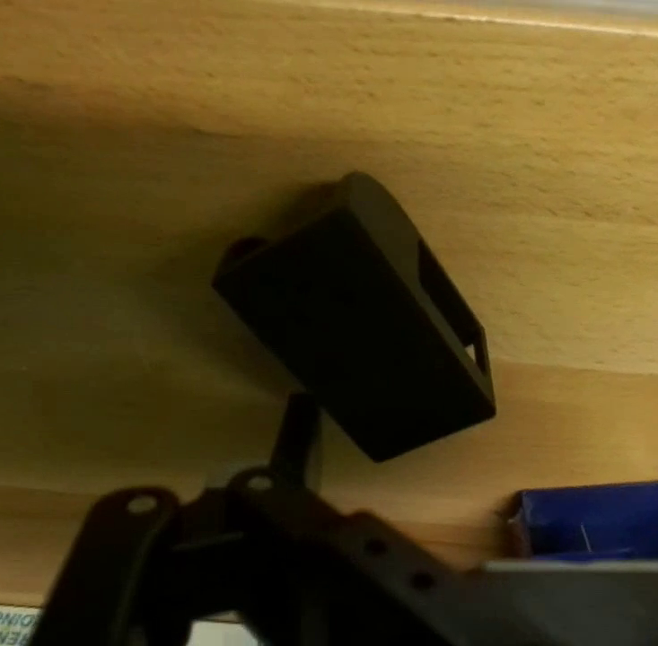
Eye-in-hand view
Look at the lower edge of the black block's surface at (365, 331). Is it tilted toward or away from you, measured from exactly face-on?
Away from me.
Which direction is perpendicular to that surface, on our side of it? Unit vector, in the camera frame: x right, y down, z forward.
x=-0.10, y=0.56, z=-0.82
